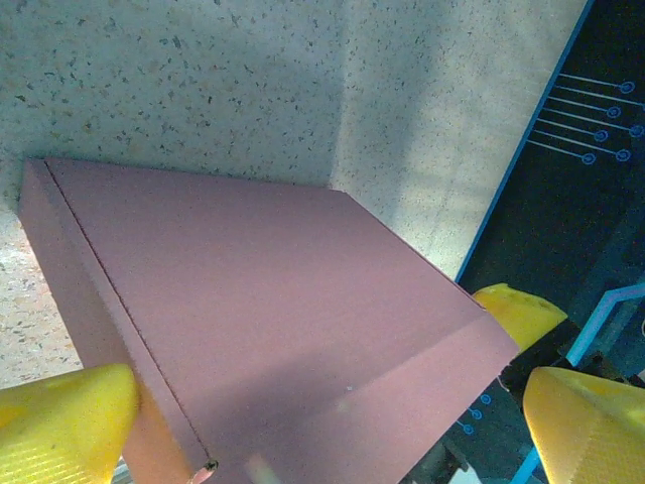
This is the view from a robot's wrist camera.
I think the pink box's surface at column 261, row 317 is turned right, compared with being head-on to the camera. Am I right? yes
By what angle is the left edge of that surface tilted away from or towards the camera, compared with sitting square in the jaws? towards by 27 deg
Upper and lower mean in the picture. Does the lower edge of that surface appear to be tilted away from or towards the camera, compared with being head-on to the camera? towards
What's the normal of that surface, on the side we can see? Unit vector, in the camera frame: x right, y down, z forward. [0.44, -0.79, -0.43]
